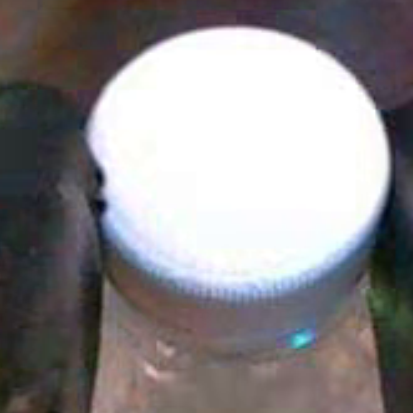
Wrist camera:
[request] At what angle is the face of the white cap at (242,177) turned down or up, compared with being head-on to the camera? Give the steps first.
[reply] Normal (right, down, forward): [-0.03, -0.42, -0.91]
Result: up by 27 degrees
